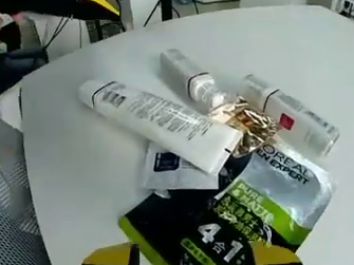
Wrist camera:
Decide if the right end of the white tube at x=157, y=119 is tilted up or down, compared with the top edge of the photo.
Down

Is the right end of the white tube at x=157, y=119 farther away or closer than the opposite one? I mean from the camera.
Closer

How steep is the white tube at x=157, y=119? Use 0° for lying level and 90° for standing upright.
5 degrees

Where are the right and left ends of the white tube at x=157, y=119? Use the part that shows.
x=233, y=155 and x=81, y=84

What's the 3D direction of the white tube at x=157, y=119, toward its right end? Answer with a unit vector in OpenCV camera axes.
[0.85, 0.41, -0.34]

